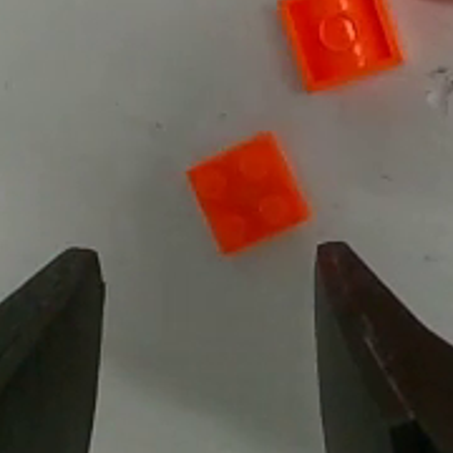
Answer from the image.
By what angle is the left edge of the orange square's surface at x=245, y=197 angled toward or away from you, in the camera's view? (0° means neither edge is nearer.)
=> 13 deg away
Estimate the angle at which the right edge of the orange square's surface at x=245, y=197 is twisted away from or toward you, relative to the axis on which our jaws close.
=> 13 deg toward
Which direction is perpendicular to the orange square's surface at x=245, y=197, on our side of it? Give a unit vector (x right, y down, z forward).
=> x=-0.24, y=0.14, z=-0.96
